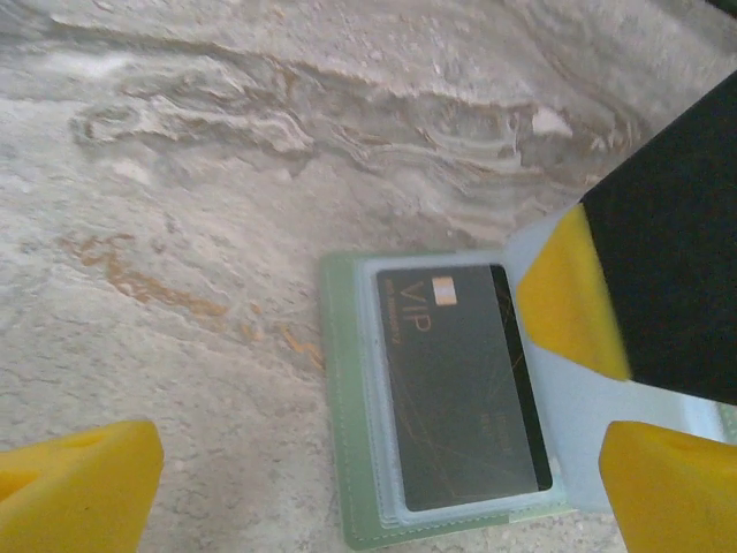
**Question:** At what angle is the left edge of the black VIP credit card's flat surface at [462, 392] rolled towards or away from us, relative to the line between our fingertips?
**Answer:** towards by 9 deg

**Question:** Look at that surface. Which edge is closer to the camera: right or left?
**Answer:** left

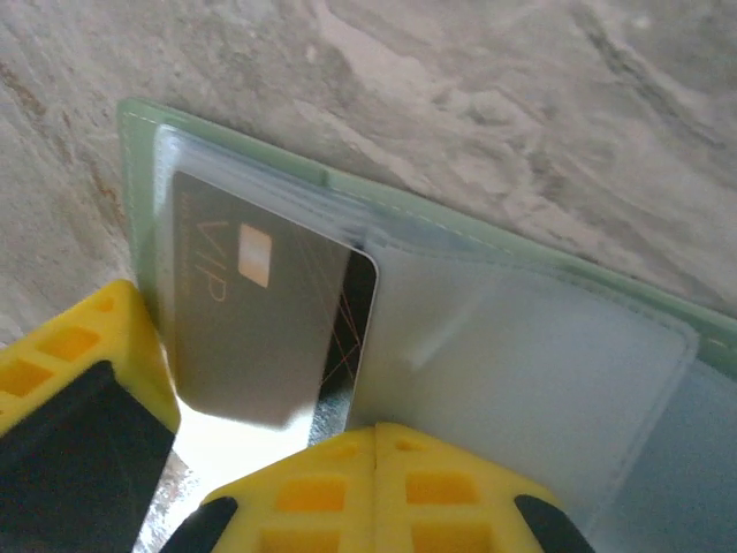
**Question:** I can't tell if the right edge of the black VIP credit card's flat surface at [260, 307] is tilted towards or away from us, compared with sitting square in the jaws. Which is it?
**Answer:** towards

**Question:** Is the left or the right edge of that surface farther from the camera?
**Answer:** left

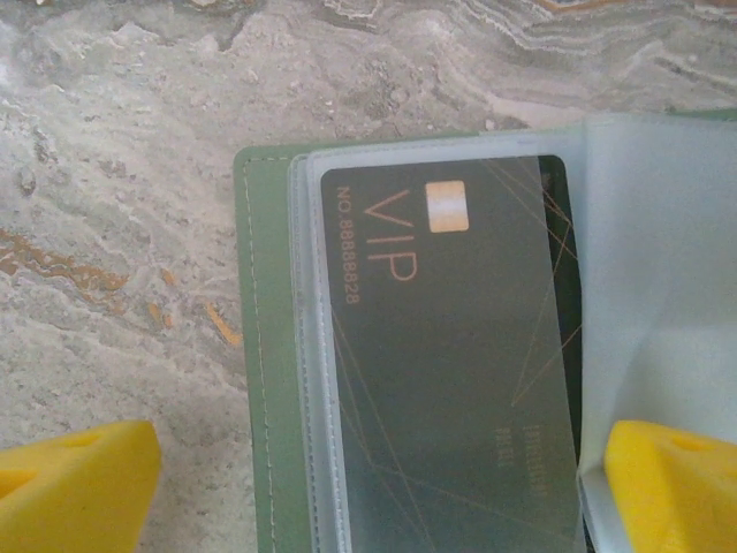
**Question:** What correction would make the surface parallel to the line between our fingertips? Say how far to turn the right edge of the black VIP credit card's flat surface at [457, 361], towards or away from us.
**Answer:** turn it away from us by 2 deg

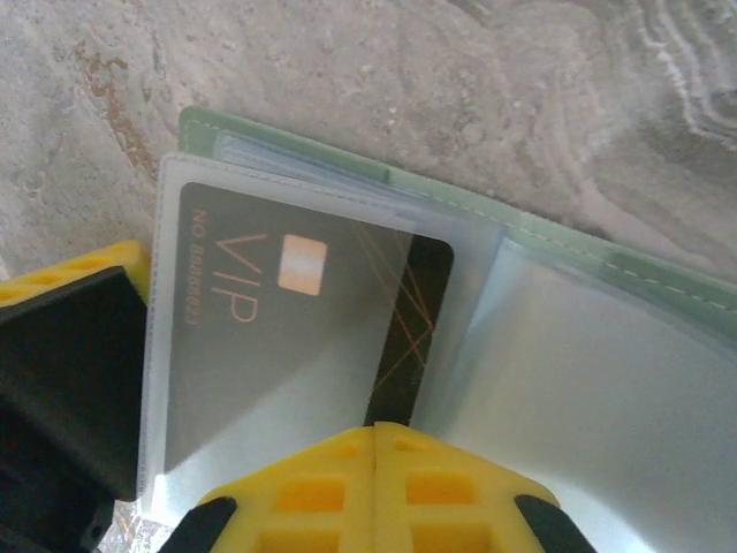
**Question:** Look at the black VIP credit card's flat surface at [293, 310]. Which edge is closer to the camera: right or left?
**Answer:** right

